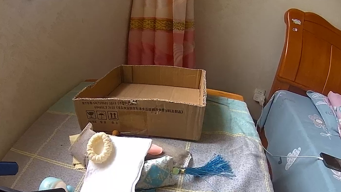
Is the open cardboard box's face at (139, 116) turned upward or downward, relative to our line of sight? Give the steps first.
Normal (right, down, forward): (-0.13, 0.41, -0.90)
Result: down
